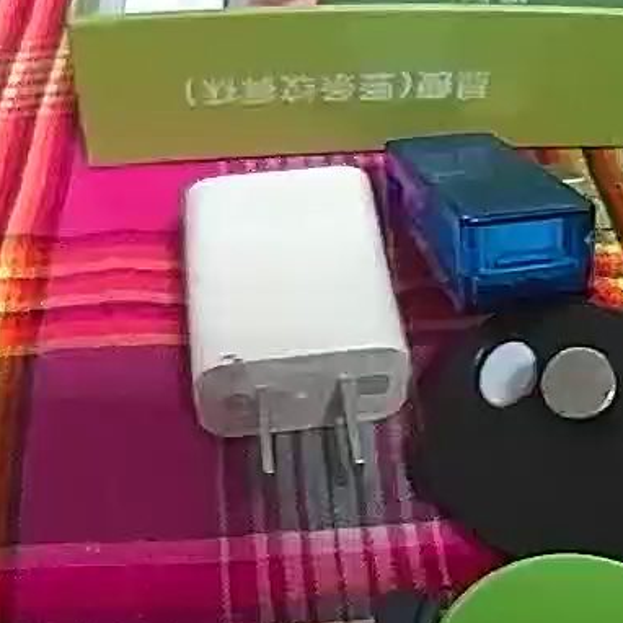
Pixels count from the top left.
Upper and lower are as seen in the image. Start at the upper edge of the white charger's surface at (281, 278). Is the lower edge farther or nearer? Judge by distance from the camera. nearer
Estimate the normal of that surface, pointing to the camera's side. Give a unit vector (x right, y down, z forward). (-0.05, -0.61, -0.79)
